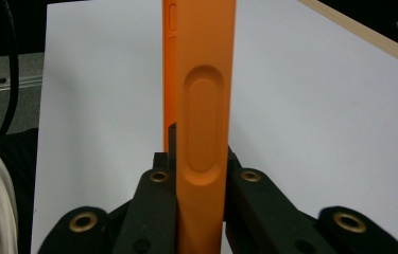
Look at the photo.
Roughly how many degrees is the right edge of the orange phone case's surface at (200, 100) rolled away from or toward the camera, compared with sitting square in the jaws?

0 degrees

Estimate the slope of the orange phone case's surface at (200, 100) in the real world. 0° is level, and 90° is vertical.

58 degrees

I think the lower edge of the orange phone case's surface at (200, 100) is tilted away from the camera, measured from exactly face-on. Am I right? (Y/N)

Y

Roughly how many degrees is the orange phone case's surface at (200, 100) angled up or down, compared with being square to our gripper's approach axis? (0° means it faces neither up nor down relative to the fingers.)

1 degree up

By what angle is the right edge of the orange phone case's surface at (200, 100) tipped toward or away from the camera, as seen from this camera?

7 degrees away

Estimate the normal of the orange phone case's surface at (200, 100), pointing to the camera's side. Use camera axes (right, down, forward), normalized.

[0.11, 0.29, -0.95]

